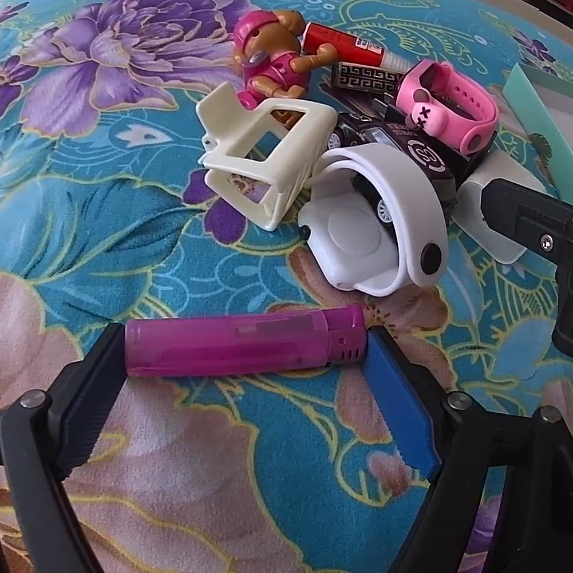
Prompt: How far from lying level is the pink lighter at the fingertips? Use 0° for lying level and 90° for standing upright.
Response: 0°

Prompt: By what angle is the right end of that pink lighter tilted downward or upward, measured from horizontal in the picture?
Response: upward by 6°

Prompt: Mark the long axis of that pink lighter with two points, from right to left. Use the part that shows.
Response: (365, 328) and (124, 353)

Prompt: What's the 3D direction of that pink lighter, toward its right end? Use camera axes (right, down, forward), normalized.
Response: [0.98, -0.11, 0.17]

